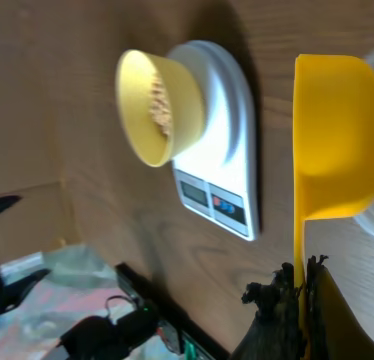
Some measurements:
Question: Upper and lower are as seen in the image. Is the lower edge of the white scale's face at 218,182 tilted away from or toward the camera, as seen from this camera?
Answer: Away from the camera.

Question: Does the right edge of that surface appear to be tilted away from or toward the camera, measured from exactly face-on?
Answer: Toward the camera.

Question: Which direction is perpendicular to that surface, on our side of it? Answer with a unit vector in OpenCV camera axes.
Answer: [-0.83, 0.37, -0.43]

